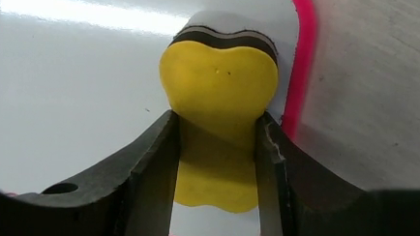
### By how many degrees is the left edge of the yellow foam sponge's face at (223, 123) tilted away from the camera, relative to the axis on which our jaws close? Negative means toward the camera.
1

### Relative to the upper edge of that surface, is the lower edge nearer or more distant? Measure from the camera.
more distant

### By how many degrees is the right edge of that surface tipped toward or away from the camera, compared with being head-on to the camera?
3° toward

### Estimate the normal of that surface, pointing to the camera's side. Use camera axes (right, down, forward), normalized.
x=-0.07, y=0.56, z=-0.82

